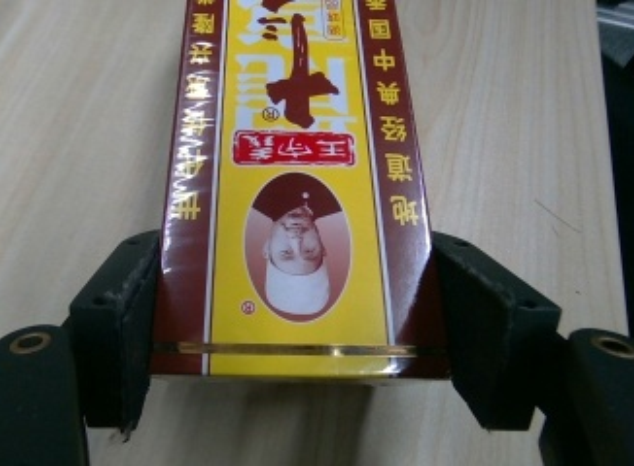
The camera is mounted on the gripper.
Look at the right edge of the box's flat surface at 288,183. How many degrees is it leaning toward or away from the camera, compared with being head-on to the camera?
5 degrees away
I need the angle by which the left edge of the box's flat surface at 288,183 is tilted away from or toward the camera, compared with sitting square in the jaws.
1 degree toward
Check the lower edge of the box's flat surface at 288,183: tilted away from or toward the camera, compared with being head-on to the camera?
Toward
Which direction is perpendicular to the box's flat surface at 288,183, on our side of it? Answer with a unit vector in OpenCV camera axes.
(0.14, -0.37, -0.92)
